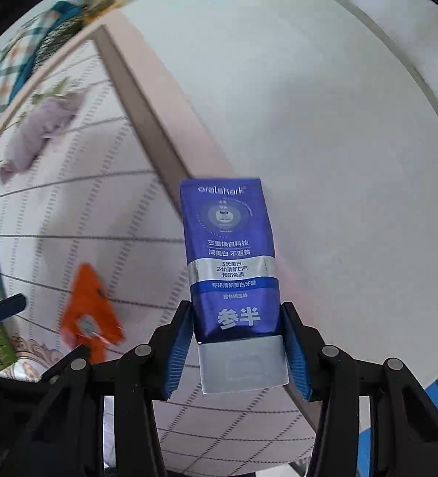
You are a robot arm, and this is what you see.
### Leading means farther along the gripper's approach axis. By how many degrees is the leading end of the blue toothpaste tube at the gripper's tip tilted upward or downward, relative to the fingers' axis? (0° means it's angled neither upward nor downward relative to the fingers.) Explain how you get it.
Ends: upper (224, 174); lower (244, 392)
Axis, lower to upper (right, down, forward): [-0.08, -0.97, 0.22]
Fingers: [0.07, -0.21, 0.98]
Result: 66° up

